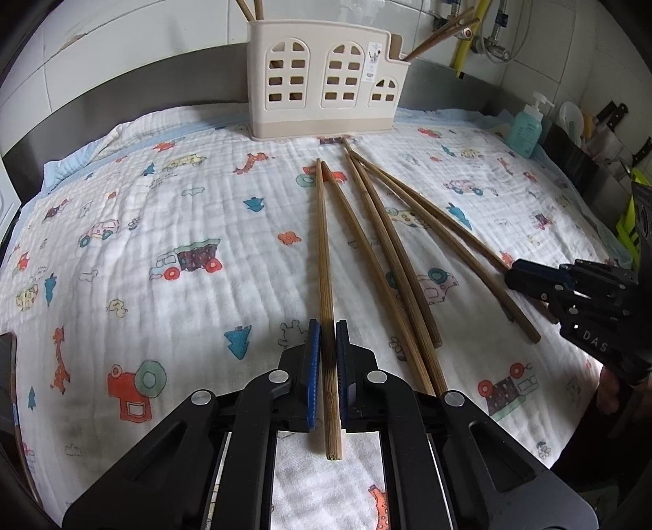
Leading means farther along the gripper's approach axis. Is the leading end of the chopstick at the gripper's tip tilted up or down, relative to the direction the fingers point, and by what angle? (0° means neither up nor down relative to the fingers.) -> 37° up.
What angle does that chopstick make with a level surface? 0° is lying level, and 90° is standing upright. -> 1°.
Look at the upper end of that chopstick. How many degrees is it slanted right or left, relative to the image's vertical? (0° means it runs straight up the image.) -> 3° left.
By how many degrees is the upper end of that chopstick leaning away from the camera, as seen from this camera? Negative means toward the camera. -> 40
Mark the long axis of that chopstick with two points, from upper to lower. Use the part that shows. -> <319, 158> and <334, 460>
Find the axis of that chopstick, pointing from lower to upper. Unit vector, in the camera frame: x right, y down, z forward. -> (-0.04, -0.79, 0.61)
